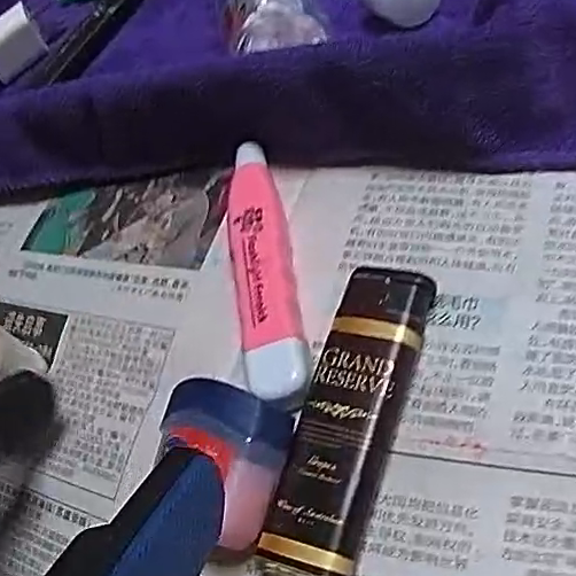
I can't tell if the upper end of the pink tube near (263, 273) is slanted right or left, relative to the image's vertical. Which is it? left
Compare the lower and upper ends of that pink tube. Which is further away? upper
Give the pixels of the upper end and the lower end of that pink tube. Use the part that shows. (248, 143) and (285, 403)
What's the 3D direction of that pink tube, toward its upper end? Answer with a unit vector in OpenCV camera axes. x=-0.14, y=-0.79, z=0.59
